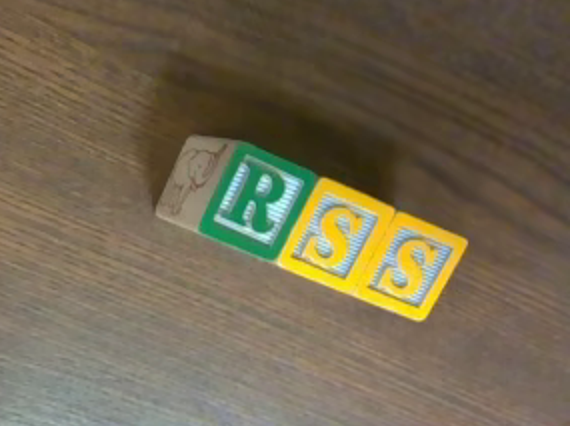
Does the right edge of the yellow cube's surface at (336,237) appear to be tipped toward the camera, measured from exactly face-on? no
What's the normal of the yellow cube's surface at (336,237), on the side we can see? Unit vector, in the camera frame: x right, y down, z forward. [0.55, 0.19, -0.81]
